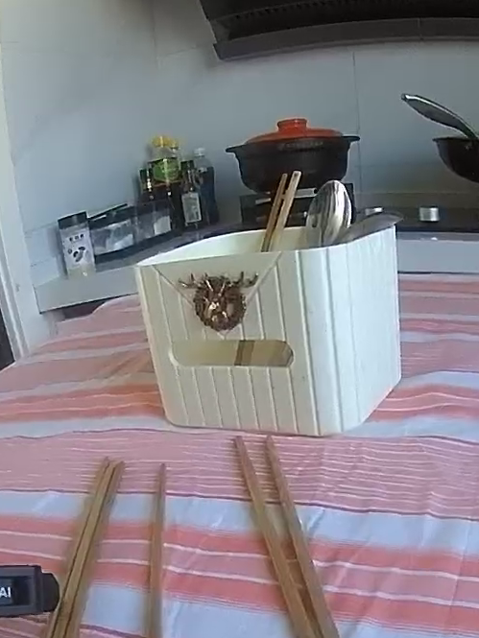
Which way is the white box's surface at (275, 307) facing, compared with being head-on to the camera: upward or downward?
Down
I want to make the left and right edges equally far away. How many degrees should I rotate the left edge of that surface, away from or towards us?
Turn it 29° towards us
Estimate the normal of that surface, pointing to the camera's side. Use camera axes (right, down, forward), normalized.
[-0.51, 0.29, -0.81]
